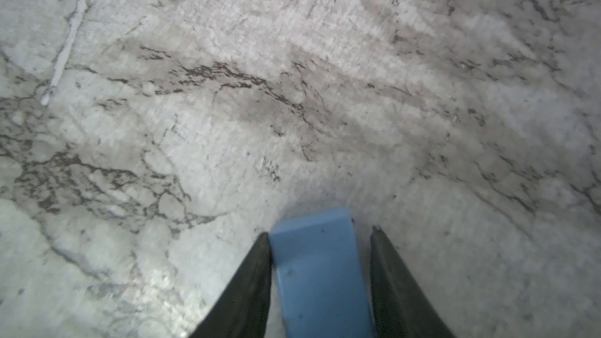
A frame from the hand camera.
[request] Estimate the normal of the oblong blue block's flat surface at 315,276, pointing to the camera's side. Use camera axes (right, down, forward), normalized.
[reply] [-0.11, 0.09, -0.99]
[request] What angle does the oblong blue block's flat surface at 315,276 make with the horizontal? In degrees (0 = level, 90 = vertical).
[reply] 2°
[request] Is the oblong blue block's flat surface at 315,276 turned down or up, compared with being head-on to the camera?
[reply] down
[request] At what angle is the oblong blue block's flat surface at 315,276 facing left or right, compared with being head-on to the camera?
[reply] left by 3°
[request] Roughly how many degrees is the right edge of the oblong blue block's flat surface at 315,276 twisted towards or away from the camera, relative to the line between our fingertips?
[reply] towards by 1°
